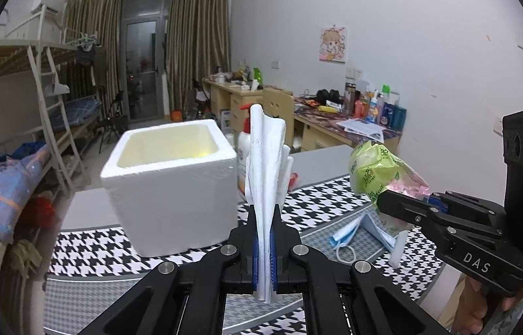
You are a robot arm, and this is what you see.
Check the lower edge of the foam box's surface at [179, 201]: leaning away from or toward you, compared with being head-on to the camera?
away from me

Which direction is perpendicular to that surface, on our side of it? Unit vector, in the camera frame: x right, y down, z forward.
[0.40, 0.49, -0.77]

